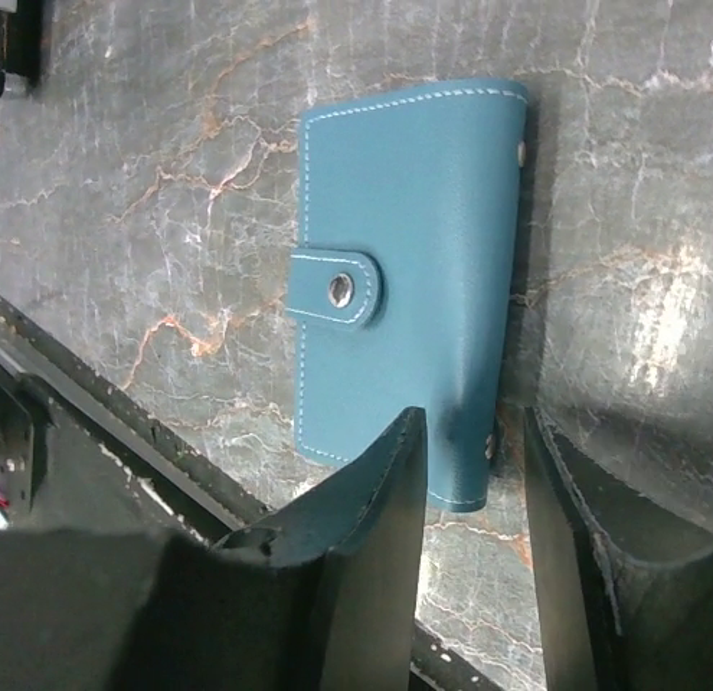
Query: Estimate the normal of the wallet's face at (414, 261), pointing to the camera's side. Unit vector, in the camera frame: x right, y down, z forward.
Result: (-0.76, 0.07, -0.65)
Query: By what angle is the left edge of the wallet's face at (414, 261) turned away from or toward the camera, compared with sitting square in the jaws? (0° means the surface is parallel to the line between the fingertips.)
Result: 38 degrees away
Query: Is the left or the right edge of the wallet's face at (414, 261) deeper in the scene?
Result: left
